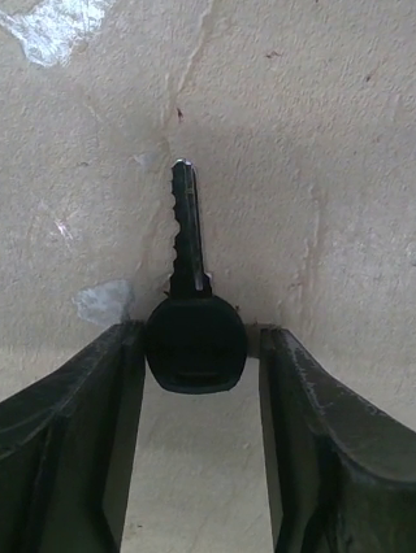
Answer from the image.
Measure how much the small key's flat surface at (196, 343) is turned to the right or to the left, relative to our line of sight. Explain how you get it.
Normal (right, down, forward): (-0.02, 0.35, -0.94)
Result: Left by 3°

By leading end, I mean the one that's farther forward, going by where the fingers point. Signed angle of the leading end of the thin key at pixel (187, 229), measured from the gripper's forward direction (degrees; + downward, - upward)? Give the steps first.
Ends: upper (183, 160); lower (191, 297)
Axis, lower to upper (right, down, forward): (-0.05, -0.92, -0.39)
Fingers: (0.03, -0.78, 0.62)
Result: -61

